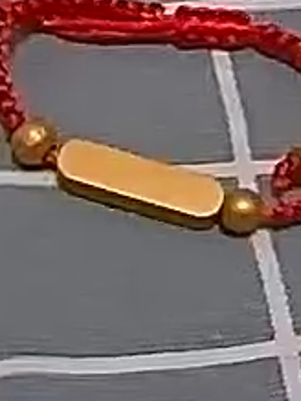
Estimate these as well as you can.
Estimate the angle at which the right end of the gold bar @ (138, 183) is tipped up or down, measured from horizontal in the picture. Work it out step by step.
Ends: right (222, 207); left (54, 158)
Result: 16 degrees down.
